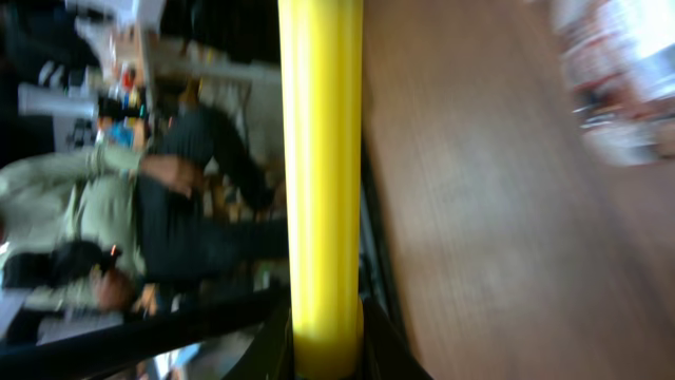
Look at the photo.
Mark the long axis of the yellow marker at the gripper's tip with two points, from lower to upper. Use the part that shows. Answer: (326, 378) and (320, 0)
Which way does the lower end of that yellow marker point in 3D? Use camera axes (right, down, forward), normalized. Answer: x=0.01, y=0.98, z=0.21
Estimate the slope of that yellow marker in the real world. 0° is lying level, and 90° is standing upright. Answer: 6 degrees.
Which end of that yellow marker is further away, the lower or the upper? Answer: The lower end.
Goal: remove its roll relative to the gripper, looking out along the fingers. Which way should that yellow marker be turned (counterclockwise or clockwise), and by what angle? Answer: Turn it 1 degree clockwise.
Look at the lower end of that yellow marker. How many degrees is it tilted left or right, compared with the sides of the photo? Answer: 1 degree right.
